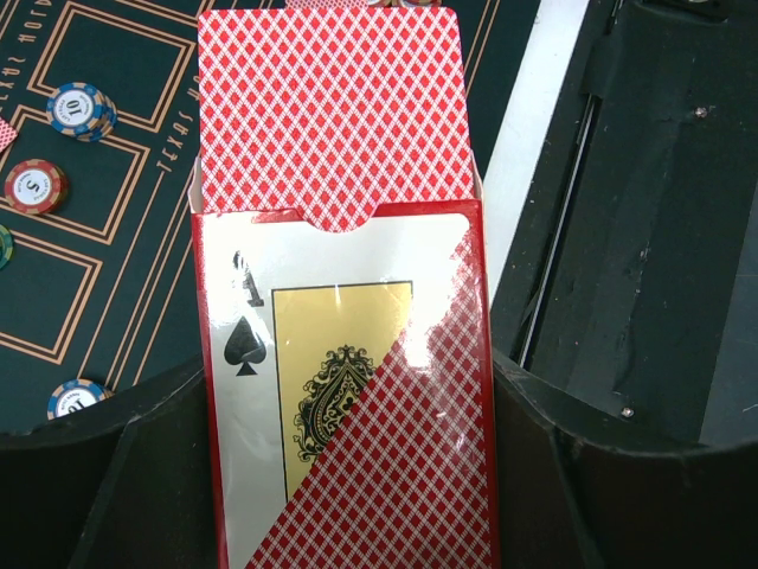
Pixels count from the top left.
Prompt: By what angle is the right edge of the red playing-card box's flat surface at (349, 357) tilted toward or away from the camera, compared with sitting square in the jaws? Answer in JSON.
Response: {"direction": "away", "degrees": 4}

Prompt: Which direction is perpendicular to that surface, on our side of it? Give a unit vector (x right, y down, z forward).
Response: [0.07, -0.04, -1.00]

